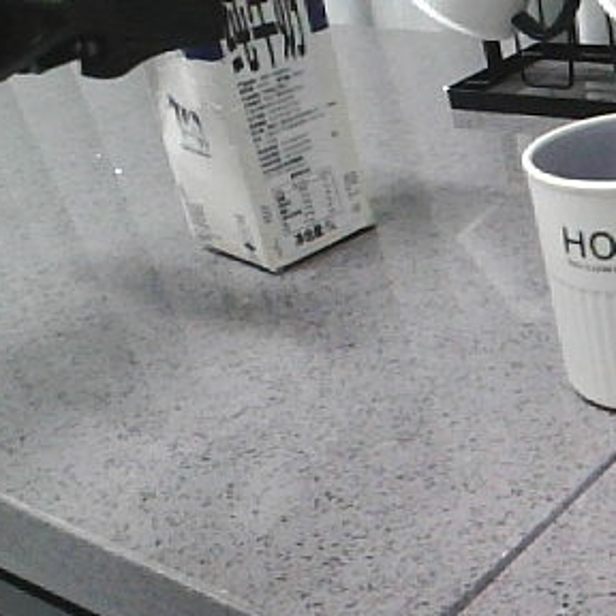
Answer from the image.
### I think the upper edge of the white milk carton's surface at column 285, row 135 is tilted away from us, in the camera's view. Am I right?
no

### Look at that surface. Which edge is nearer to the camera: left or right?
the left edge

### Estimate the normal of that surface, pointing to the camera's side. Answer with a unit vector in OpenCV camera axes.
(0.58, 0.33, -0.75)

